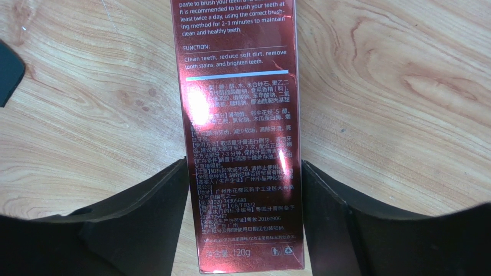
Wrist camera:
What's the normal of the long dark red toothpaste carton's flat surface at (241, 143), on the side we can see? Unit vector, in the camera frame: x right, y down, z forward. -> x=-0.02, y=0.15, z=-0.99
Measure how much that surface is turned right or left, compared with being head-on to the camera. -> 2 degrees left
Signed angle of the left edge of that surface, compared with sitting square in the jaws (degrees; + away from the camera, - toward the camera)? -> 1
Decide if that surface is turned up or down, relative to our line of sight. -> down
